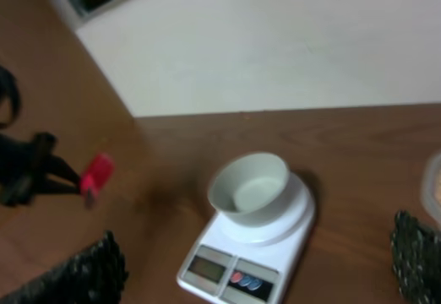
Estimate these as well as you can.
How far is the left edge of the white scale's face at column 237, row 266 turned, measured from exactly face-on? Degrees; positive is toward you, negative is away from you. -28
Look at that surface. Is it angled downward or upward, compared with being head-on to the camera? up
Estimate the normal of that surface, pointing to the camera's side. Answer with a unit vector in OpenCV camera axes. [-0.46, -0.69, -0.57]
